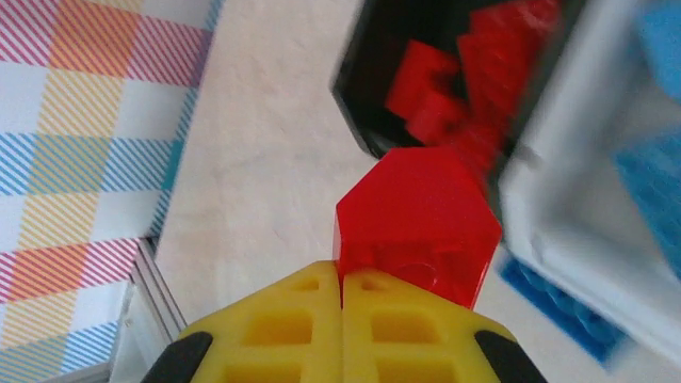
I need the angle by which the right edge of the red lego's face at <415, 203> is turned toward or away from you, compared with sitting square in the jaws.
Away by 4°
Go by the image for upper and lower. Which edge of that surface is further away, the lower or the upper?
Upper
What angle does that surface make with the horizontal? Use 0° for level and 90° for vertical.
69°
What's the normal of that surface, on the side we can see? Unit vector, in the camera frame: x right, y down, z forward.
x=0.06, y=-0.78, z=-0.62
